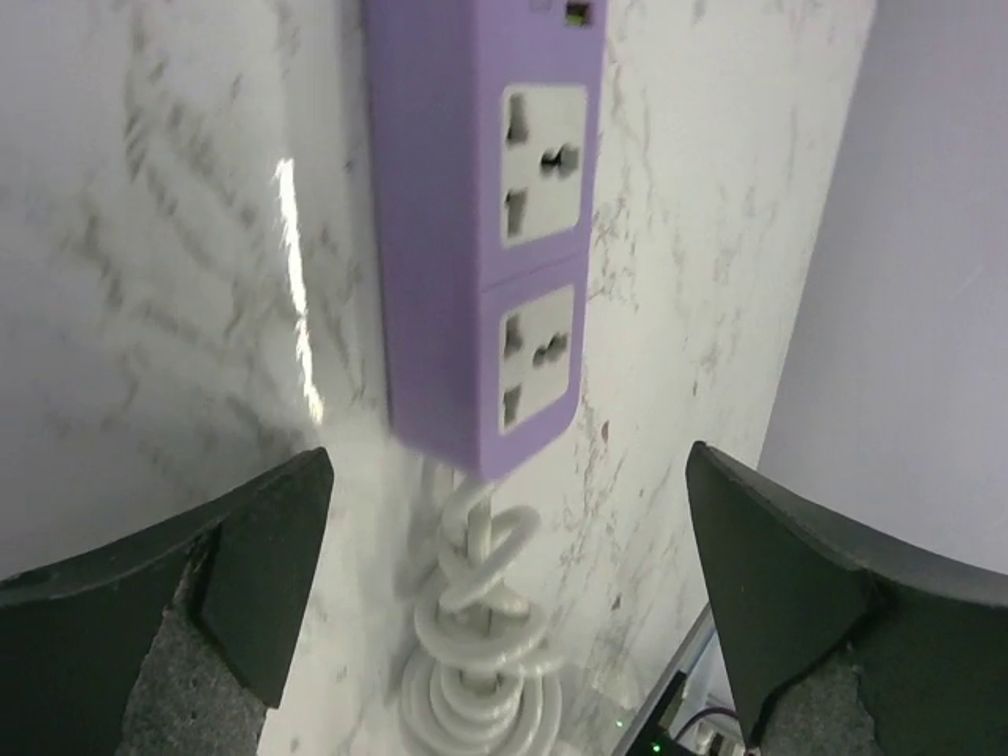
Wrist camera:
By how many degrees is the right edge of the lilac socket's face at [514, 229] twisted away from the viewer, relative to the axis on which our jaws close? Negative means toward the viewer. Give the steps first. Normal (right, down, forward): x=0.76, y=0.28, z=-0.58
Line between the fingertips: x=1.00, y=-0.01, z=-0.02
Result: 51
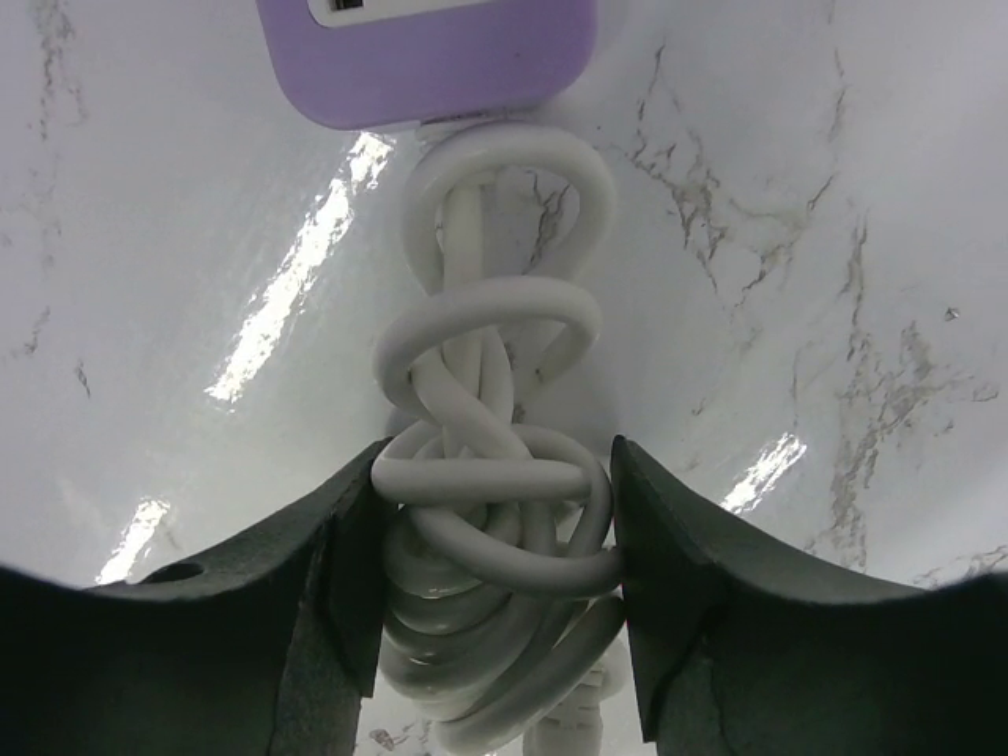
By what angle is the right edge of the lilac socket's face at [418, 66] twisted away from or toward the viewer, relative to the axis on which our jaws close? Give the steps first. Normal (right, down, forward): x=0.03, y=0.46, z=-0.89
Line between the fingertips: x=1.00, y=-0.01, z=-0.02
Result: away from the viewer by 3 degrees
